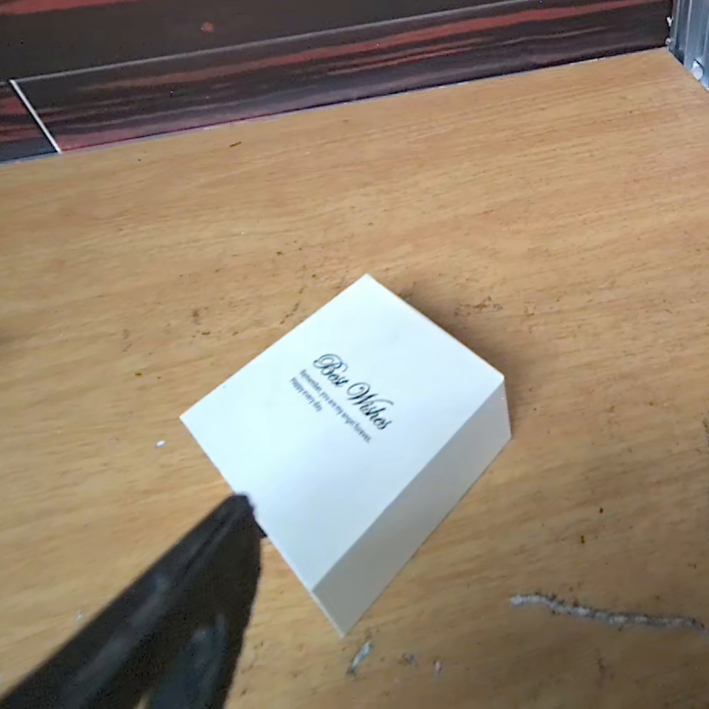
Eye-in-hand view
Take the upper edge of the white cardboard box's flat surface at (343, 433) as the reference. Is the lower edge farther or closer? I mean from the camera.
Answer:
Closer
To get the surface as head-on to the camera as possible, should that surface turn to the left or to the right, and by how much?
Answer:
Turn it right by 19°
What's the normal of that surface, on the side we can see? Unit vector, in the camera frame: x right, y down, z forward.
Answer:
(-0.26, -0.59, -0.76)
